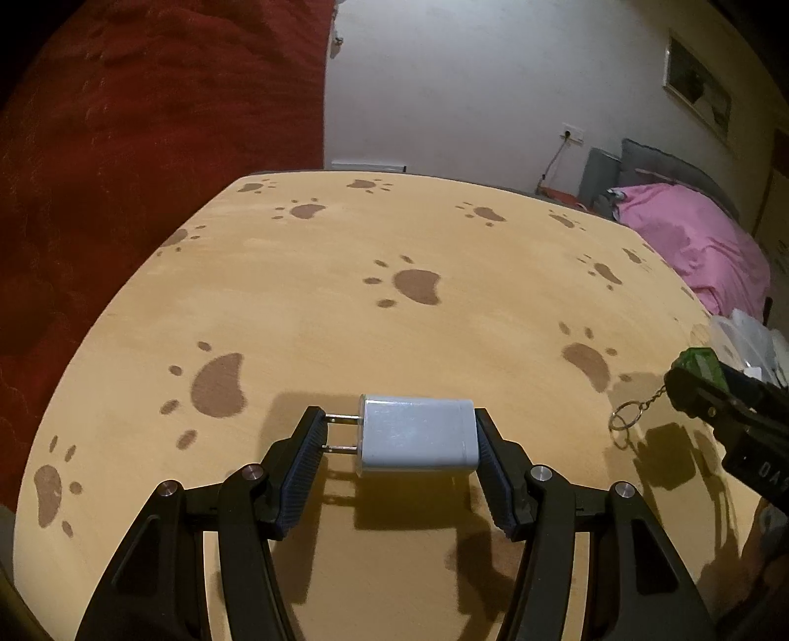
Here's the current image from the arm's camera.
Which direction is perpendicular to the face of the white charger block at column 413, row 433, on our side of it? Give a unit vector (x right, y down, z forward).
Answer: (0.07, -0.65, -0.76)
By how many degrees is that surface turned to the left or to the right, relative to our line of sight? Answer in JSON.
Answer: {"direction": "right", "degrees": 8}
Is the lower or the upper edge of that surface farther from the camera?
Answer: The upper edge.
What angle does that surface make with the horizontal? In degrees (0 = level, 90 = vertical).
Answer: 6 degrees.
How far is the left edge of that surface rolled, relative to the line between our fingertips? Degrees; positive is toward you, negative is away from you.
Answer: 4
